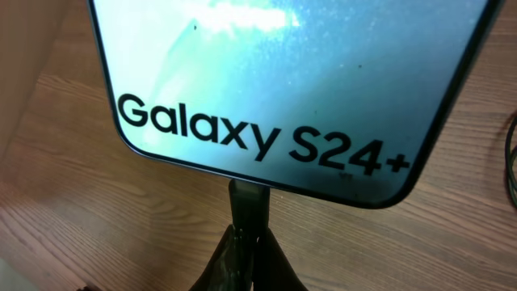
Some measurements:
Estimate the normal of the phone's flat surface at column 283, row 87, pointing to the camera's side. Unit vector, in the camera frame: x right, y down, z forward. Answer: x=-0.22, y=0.44, z=-0.87
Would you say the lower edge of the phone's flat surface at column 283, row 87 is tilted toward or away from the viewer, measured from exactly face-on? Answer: away
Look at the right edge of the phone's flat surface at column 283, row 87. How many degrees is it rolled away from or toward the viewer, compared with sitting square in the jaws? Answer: 13° toward
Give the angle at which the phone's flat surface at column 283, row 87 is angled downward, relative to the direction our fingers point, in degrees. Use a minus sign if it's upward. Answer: 2
